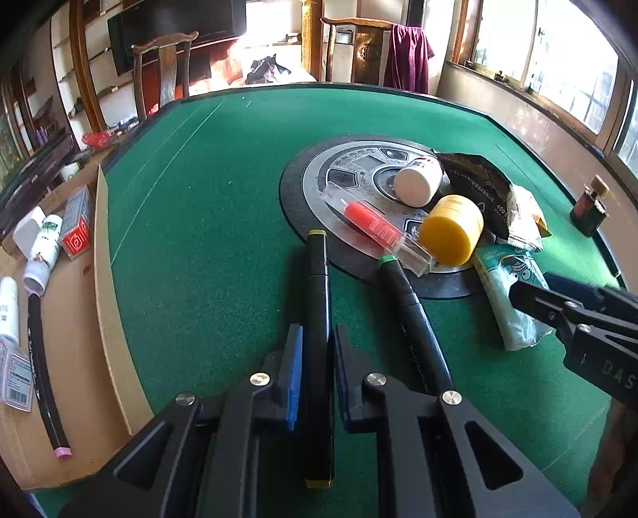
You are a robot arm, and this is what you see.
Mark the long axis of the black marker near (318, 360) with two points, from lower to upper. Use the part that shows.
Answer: (318, 488) and (318, 230)
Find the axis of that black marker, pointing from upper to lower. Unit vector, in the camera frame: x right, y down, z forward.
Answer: (0.00, 0.78, -0.63)
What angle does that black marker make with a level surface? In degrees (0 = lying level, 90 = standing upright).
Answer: 2°.
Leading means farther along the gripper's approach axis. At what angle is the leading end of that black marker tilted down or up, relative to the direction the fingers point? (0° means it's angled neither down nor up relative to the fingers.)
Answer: Up by 38°.
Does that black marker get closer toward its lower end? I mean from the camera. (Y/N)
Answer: Y
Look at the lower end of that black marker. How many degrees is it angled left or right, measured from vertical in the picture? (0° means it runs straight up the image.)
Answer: 0°.
